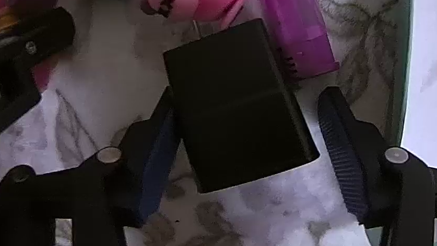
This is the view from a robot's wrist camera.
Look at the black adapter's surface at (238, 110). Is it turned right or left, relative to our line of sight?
left
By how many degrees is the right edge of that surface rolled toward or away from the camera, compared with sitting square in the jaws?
9° toward
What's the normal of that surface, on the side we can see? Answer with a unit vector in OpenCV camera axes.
(-0.24, -0.03, -0.97)
